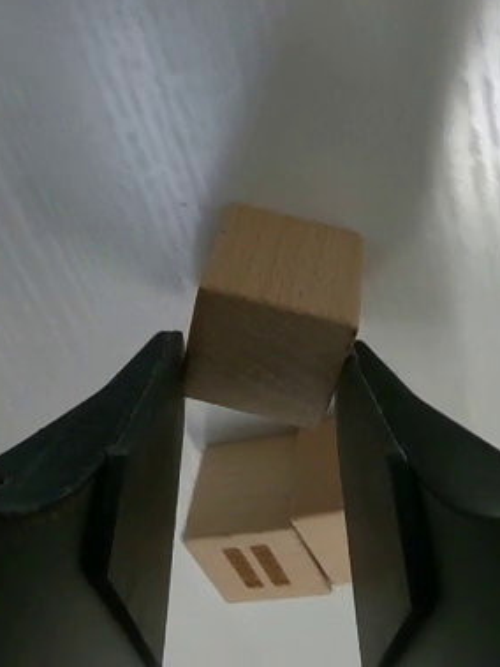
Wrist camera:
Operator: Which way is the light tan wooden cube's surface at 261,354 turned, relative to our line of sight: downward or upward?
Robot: Down.
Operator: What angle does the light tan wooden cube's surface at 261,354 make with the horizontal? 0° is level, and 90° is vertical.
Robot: 4 degrees.
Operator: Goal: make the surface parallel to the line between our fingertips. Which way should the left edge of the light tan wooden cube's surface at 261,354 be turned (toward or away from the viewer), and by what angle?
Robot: Turn it toward the viewer by 7 degrees.
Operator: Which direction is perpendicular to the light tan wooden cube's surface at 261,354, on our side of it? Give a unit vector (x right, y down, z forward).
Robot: x=-0.14, y=0.60, z=-0.78
